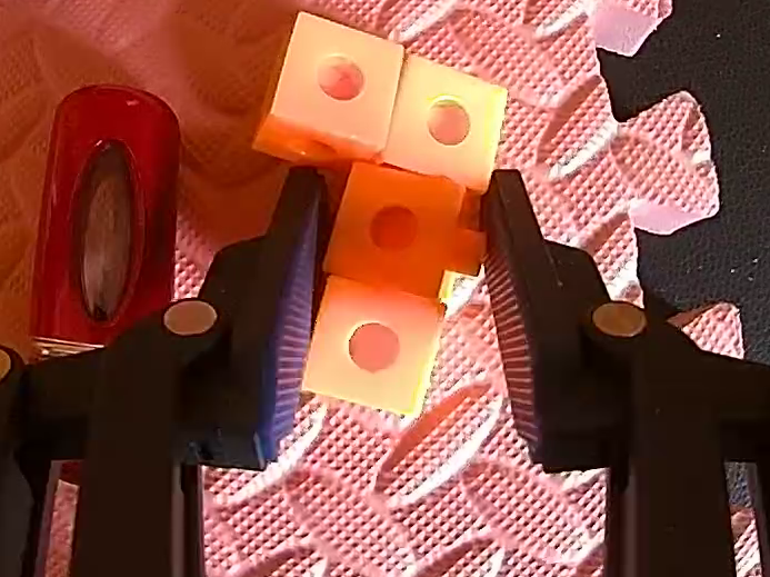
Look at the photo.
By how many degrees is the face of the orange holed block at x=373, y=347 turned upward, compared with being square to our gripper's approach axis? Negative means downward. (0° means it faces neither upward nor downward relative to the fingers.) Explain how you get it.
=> Normal (right, down, forward): x=0.02, y=0.11, z=-0.99
Fingers: x=0.02, y=-0.62, z=0.78
Result: 32
